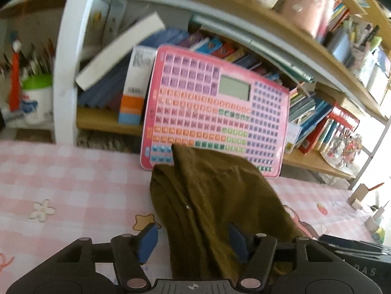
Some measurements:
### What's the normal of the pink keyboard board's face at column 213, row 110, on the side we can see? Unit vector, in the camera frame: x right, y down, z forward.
x=0.38, y=0.09, z=-0.92

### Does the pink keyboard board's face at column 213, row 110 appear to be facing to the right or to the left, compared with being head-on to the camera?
To the right.

